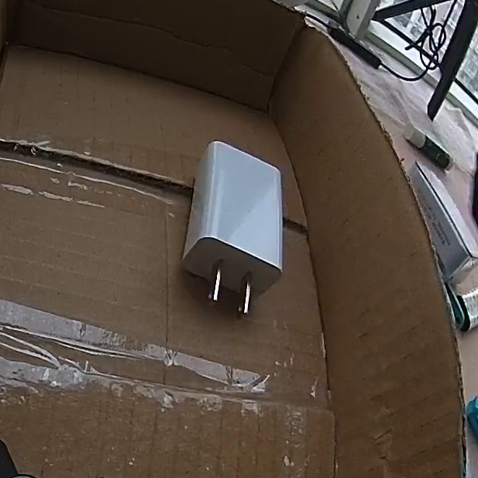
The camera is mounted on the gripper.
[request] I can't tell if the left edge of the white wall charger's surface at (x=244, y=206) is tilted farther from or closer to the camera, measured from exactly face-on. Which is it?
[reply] closer
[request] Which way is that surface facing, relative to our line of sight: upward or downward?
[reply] up
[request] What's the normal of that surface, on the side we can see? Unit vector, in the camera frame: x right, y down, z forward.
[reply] x=0.49, y=-0.51, z=-0.71
